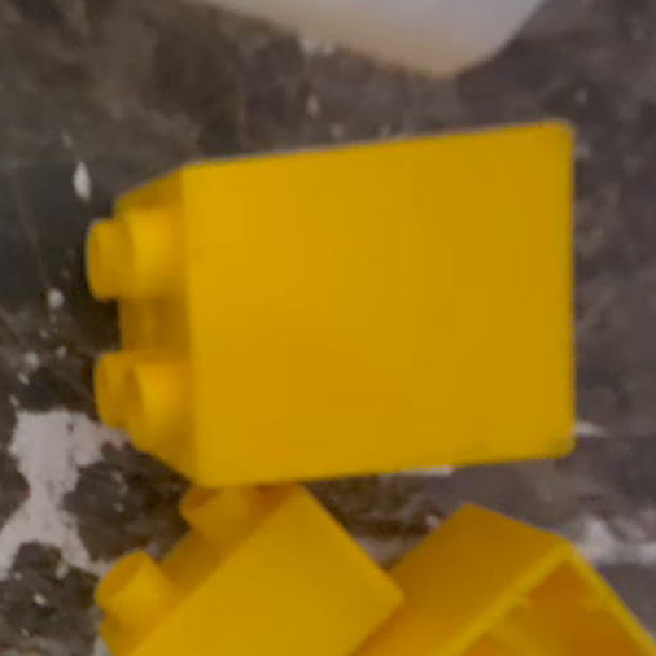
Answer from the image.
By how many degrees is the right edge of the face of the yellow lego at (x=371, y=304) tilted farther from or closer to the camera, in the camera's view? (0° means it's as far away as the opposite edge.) farther from the camera by 27 degrees
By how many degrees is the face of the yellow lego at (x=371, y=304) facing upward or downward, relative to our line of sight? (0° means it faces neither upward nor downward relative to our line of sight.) downward by 3 degrees
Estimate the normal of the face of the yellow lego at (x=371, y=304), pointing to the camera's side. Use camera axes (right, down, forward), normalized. (0.41, 0.06, -0.91)
